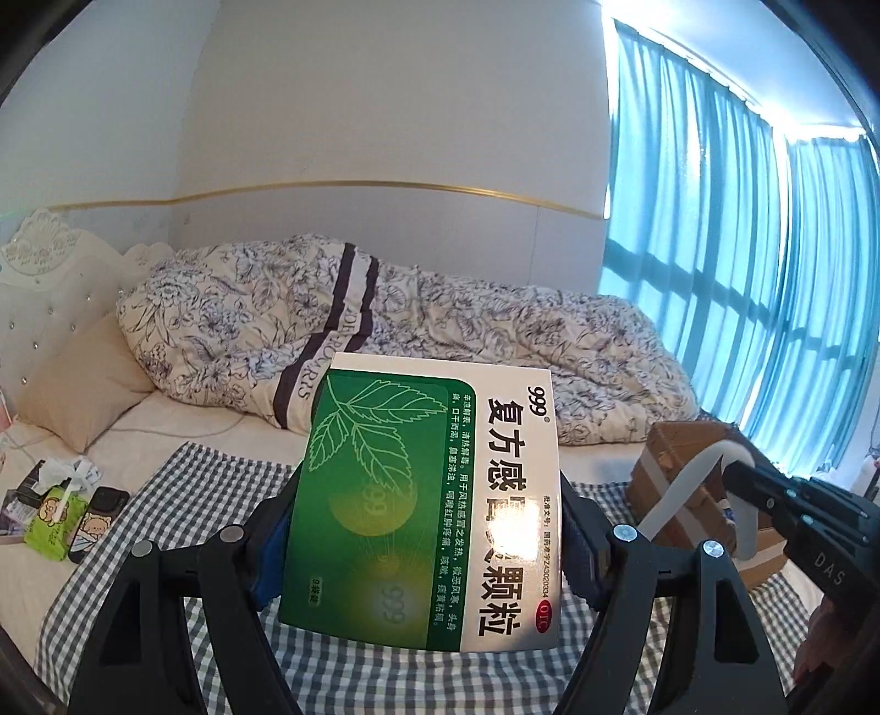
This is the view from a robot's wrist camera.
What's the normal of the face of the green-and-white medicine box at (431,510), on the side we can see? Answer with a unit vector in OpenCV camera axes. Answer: (0.07, -0.59, -0.80)
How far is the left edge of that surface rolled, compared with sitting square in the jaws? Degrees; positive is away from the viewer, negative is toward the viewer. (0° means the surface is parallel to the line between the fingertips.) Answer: -1
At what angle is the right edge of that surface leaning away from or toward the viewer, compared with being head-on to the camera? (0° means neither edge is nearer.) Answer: 3° away from the viewer
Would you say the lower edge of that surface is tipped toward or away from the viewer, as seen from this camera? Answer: Toward the viewer
